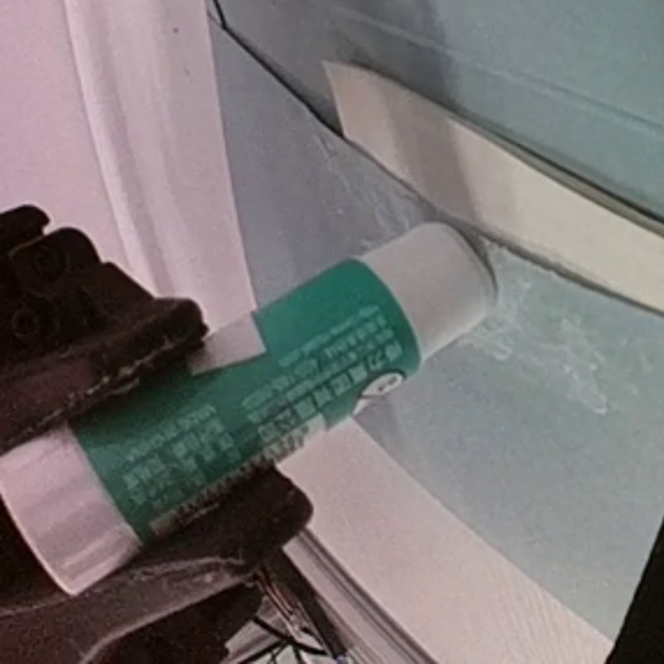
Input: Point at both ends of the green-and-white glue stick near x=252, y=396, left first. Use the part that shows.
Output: x=28, y=544 and x=475, y=251
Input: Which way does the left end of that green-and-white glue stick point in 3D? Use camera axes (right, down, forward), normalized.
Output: (-0.78, 0.50, -0.38)
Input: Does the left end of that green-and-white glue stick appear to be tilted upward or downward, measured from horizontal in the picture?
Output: Down
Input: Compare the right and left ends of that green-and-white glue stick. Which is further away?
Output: Right
